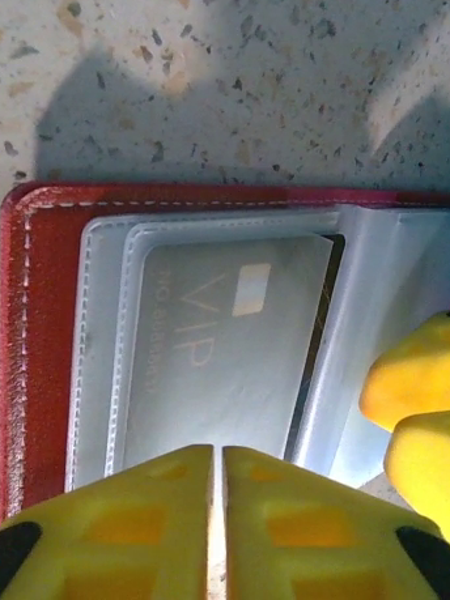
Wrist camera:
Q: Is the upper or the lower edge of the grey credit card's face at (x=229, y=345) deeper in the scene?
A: the lower edge
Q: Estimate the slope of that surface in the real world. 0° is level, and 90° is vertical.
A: 2°
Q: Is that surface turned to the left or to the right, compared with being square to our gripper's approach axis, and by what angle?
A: to the right by 38°
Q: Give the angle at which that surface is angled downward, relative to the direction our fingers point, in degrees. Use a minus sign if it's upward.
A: -2
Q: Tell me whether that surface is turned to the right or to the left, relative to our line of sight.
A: to the right
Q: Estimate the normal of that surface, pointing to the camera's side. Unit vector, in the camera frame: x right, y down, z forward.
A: (0.62, 0.36, -0.70)
